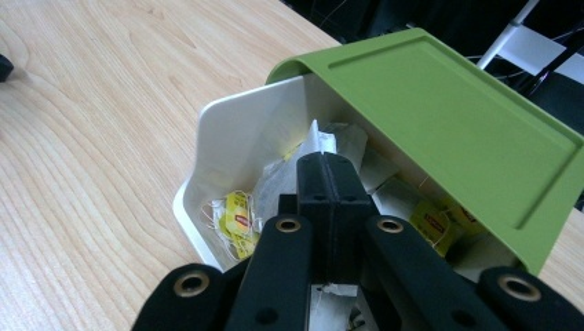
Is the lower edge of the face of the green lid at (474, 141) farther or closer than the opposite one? Closer.
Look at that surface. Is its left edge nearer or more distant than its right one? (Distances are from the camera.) Nearer.
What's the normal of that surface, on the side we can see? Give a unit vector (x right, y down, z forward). [0.24, -0.62, -0.75]
